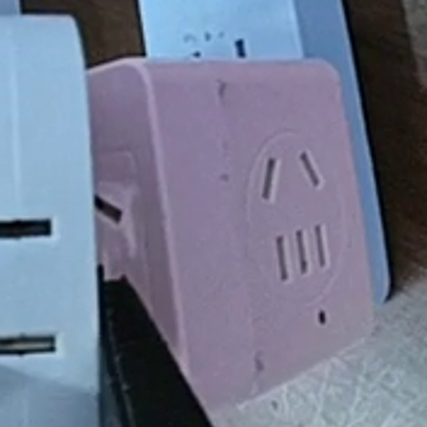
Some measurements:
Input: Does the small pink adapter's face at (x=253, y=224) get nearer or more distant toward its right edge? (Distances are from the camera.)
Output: More distant.
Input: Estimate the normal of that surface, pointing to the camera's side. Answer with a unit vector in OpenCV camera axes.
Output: [0.77, -0.07, -0.64]
